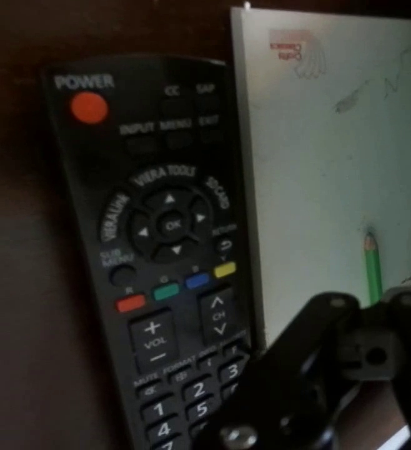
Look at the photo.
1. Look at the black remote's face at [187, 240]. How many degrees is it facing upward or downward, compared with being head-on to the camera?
Down by 22°.
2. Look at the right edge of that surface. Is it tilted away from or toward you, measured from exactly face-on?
Away.
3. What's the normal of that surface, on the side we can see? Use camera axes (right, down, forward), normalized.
x=0.43, y=0.32, z=-0.84
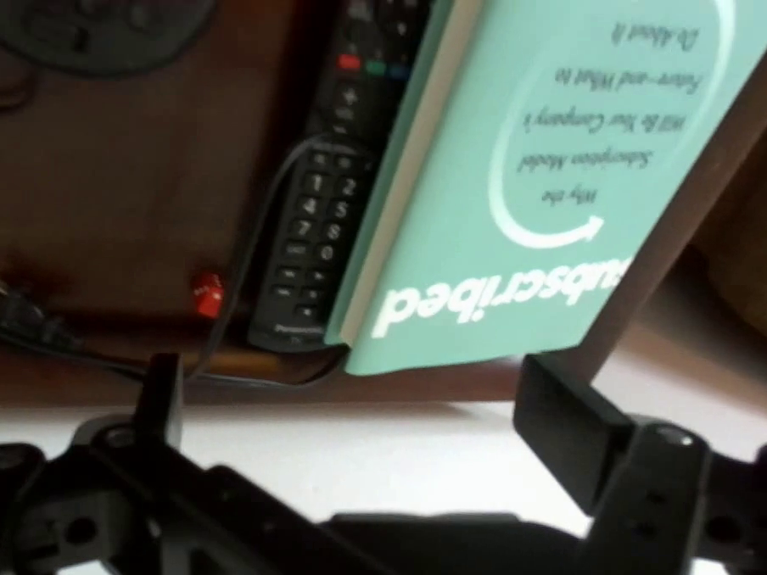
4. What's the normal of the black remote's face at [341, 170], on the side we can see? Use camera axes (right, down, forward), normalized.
x=0.36, y=0.56, z=-0.75
